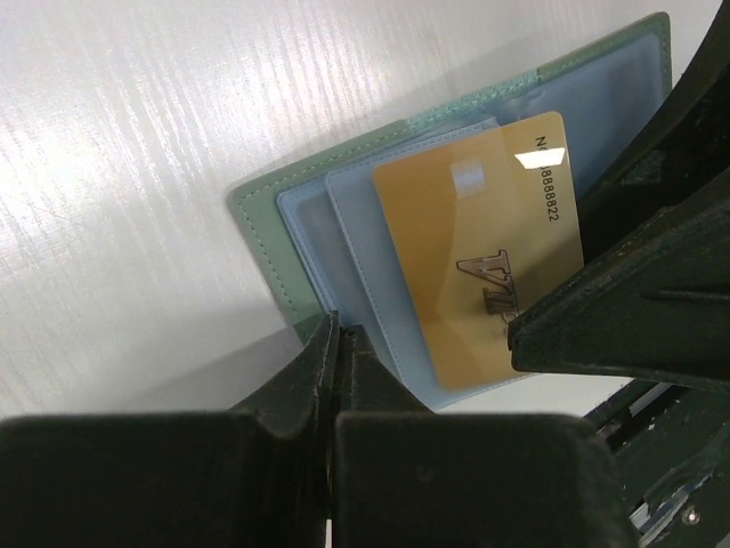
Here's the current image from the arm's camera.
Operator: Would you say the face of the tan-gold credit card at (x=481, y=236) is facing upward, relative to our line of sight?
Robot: No
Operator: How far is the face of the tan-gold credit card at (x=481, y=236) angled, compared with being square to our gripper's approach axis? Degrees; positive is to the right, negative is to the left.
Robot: -10
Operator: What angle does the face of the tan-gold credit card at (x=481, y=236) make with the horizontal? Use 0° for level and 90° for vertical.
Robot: 37°
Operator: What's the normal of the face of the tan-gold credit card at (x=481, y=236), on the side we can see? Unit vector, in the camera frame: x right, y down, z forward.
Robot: [-0.16, 0.40, -0.91]
